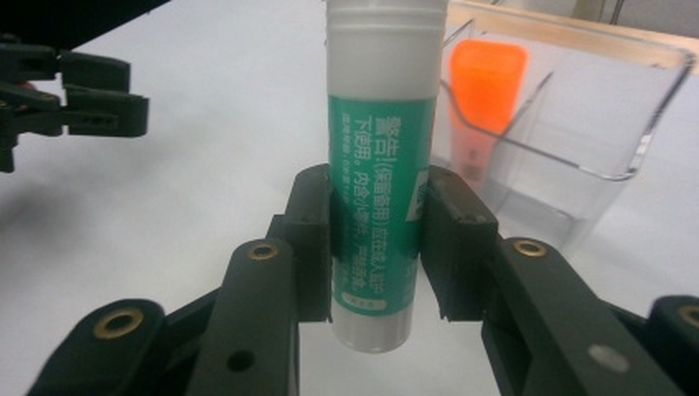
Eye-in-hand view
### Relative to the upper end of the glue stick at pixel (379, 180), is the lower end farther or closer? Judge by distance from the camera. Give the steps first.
Ends: lower (374, 351); upper (384, 0)
Axis, upper to lower (right, down, forward): (0.00, 0.94, 0.33)
Result: Farther.

